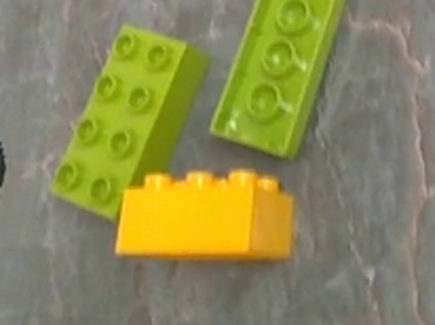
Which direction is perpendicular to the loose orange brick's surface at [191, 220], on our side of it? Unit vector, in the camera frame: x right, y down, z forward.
(-0.48, -0.11, -0.87)
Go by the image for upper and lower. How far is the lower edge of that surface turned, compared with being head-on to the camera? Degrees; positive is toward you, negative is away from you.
4
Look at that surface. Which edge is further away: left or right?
left
